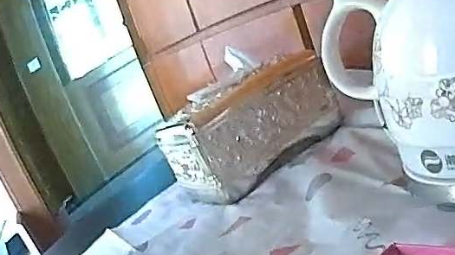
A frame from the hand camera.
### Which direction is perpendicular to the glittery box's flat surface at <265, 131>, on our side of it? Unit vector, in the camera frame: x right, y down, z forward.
[0.40, -0.02, -0.92]

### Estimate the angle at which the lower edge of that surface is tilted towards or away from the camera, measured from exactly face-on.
0°

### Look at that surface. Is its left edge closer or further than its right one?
closer

